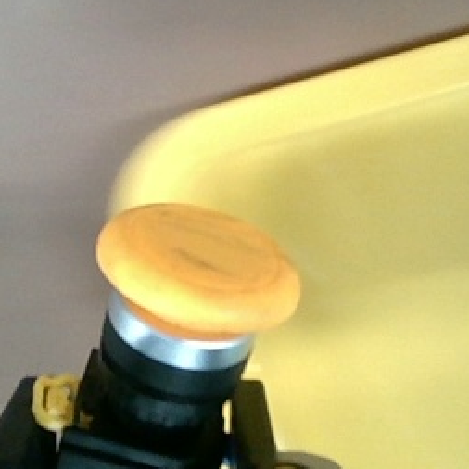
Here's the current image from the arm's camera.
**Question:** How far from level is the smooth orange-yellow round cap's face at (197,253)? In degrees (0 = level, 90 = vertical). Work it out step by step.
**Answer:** Normal (right, down, forward): x=0.24, y=-0.77, z=-0.59
Up: x=0.05, y=0.41, z=-0.91
Result: 76 degrees

